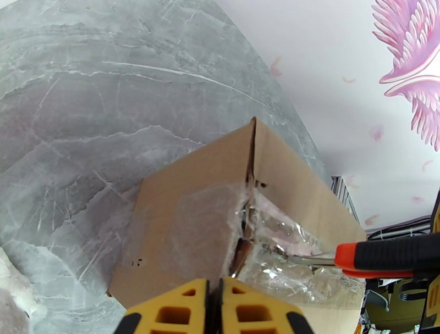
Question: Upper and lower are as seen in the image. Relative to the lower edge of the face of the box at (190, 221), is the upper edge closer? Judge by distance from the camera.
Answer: no

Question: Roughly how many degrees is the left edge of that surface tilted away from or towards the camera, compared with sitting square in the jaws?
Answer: away by 50°

